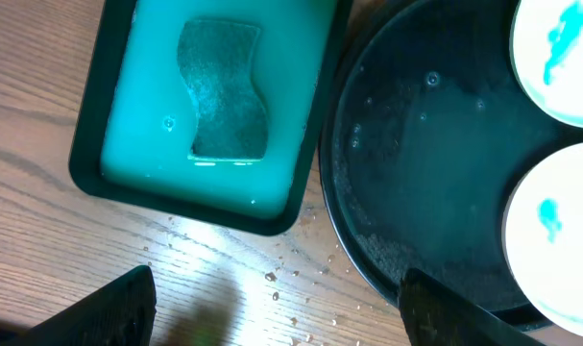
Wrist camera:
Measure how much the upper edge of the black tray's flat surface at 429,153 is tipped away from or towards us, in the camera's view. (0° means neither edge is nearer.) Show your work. Normal (right, down, forward): (0.13, 0.07, -0.99)
Result: 1° towards us
